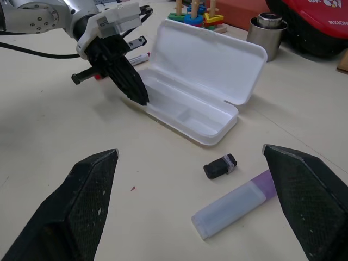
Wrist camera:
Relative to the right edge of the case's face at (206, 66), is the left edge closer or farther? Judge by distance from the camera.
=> Farther
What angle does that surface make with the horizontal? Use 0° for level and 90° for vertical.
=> 65°
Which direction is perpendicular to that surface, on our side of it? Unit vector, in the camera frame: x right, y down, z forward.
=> x=-0.58, y=0.18, z=-0.79
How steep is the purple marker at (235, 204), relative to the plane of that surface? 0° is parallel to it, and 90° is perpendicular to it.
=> 51°
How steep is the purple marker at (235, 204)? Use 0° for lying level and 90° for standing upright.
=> 8°
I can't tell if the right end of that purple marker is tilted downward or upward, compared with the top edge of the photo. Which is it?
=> Upward
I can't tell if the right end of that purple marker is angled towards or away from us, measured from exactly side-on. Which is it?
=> Away from us
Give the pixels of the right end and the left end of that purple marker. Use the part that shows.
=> (276, 179) and (196, 229)
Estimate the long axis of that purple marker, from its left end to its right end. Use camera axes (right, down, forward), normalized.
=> x=0.87, y=-0.42, z=0.25
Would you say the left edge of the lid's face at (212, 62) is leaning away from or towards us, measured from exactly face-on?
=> Away from us
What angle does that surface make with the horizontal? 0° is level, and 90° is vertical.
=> 65°
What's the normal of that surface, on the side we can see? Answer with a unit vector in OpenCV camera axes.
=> x=-0.58, y=0.19, z=-0.79
